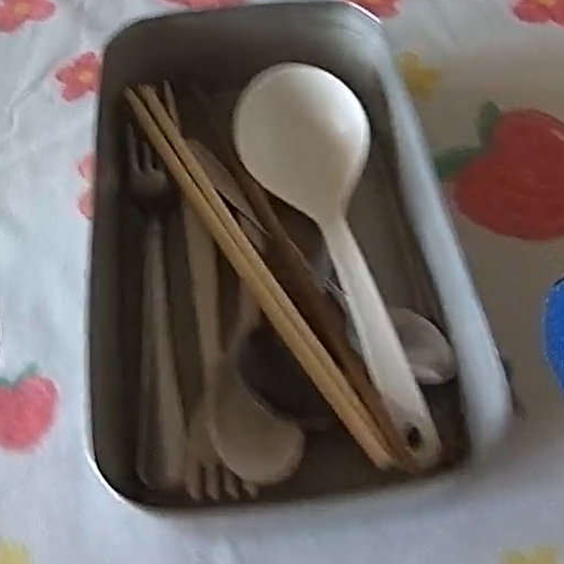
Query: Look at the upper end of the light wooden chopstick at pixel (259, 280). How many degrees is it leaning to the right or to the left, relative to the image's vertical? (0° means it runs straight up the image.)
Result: left by 34 degrees
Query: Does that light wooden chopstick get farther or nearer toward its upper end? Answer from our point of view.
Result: farther
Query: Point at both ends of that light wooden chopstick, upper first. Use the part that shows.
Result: (132, 86) and (393, 468)
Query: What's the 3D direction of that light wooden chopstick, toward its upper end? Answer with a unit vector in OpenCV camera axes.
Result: x=-0.53, y=-0.76, z=0.39
